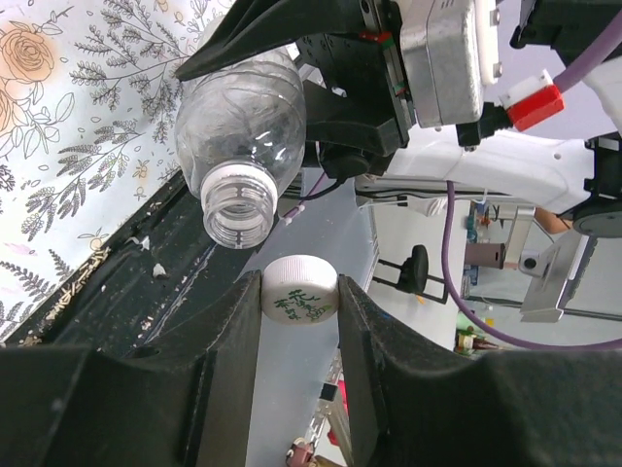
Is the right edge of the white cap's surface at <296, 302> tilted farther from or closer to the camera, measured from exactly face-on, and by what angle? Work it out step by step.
Normal (right, down, forward): [0.02, 0.67, -0.74]
Result: 0°
